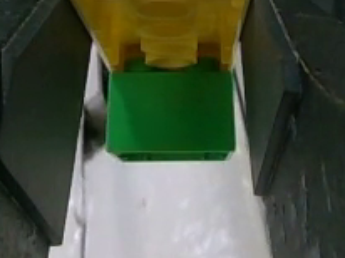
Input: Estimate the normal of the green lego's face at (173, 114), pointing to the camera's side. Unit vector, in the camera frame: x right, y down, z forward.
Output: x=-0.02, y=-0.15, z=-0.99
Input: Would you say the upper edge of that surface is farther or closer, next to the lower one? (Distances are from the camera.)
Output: farther
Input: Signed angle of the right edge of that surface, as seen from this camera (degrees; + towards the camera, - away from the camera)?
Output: 1
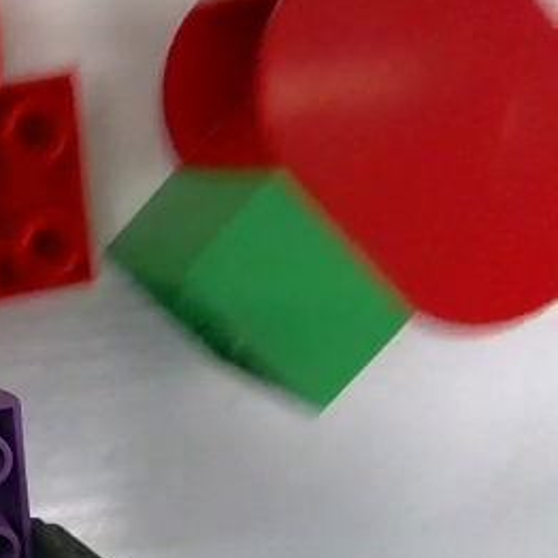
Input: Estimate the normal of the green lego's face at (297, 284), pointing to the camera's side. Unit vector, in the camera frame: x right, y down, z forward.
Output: x=0.49, y=0.17, z=-0.85
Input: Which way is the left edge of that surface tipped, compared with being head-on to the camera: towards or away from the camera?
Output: towards
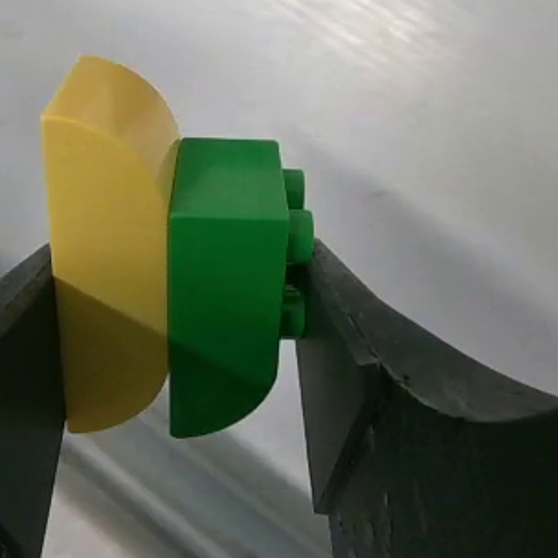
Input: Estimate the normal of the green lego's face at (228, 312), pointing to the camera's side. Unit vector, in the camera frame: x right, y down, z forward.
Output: x=0.03, y=0.52, z=-0.85
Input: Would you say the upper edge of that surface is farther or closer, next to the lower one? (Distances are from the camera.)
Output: closer
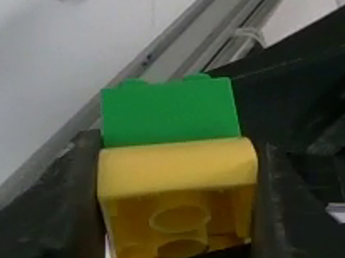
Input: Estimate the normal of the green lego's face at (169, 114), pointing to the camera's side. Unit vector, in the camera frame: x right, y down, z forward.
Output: x=0.00, y=-0.57, z=-0.82
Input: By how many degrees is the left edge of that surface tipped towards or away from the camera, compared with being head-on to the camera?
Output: 0 degrees
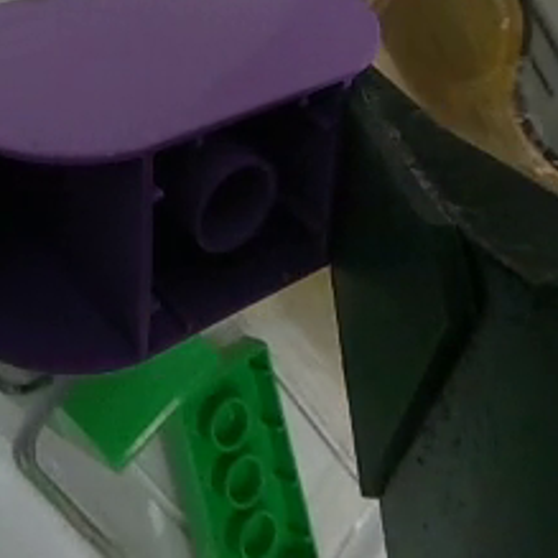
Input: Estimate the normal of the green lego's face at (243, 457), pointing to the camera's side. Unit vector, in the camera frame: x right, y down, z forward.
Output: x=0.59, y=0.18, z=-0.79
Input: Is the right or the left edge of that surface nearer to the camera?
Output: left
